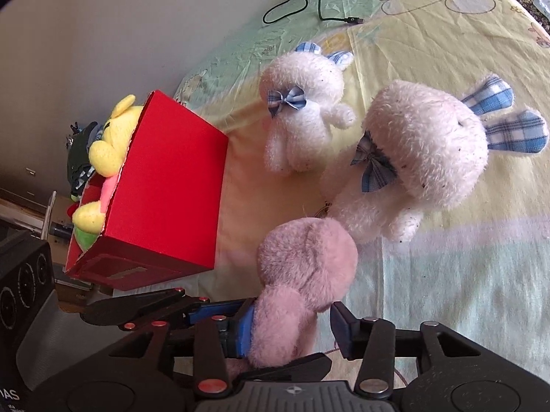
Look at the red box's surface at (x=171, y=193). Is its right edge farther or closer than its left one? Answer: Farther
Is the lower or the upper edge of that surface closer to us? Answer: The lower edge
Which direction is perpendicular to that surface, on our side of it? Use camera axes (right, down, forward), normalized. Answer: x=0.78, y=-0.28, z=-0.56
